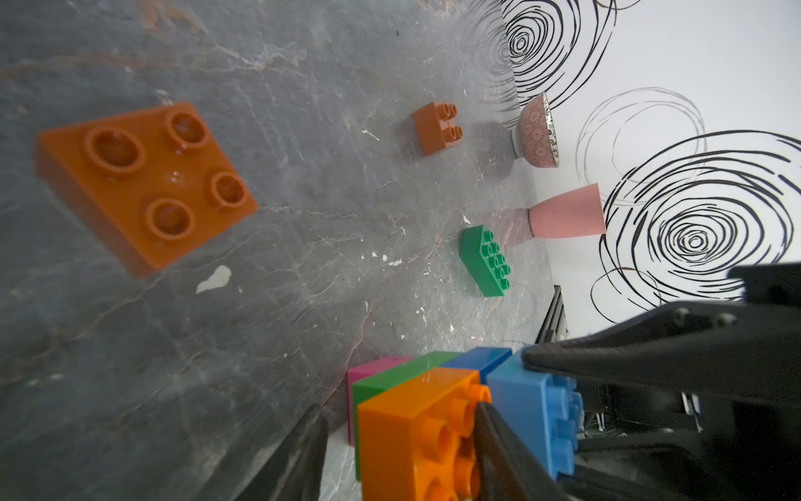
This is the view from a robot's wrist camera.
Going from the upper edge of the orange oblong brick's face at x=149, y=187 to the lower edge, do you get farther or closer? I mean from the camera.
Closer.
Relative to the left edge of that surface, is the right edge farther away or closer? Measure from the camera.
Farther away.
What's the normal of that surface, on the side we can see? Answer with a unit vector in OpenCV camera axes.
x=0.77, y=-0.13, z=-0.62
